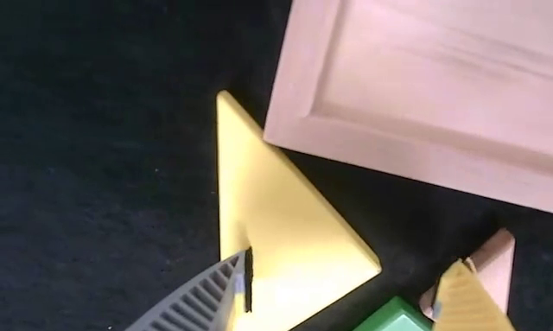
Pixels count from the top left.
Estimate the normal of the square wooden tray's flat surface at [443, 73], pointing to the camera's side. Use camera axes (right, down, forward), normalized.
(0.00, 0.34, -0.94)
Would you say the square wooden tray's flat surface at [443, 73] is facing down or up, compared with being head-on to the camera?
down
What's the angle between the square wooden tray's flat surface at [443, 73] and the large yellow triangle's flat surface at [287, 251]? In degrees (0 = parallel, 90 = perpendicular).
2 degrees
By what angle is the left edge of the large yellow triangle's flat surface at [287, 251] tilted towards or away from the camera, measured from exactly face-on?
away by 1 degree
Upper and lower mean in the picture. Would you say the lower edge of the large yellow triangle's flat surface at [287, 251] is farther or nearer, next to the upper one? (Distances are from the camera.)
farther
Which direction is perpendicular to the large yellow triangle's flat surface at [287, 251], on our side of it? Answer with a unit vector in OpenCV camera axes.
(-0.04, 0.32, -0.95)
